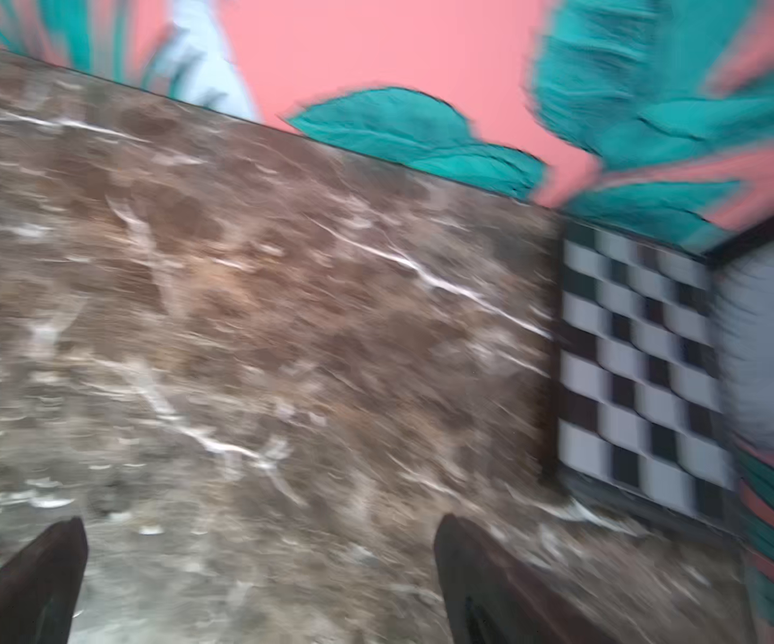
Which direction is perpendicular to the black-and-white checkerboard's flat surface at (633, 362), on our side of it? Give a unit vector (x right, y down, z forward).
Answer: x=0.35, y=-0.42, z=-0.84
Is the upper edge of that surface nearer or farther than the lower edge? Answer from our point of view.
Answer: farther
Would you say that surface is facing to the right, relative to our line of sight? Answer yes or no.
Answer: yes
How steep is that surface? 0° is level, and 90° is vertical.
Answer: 1°
